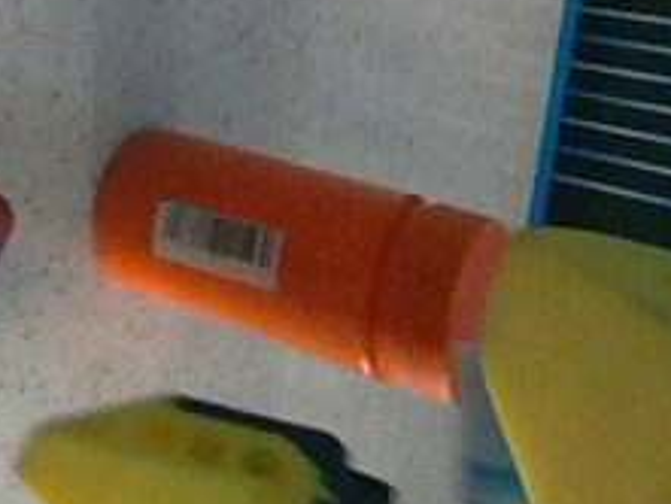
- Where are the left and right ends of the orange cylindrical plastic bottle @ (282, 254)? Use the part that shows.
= (99, 188) and (488, 328)
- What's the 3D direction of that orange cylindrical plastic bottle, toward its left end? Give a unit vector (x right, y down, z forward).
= (-0.89, -0.27, 0.37)
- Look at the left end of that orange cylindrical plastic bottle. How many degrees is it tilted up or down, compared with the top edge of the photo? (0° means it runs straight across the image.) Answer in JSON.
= {"direction": "up", "degrees": 20}
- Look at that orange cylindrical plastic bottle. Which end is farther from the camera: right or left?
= left
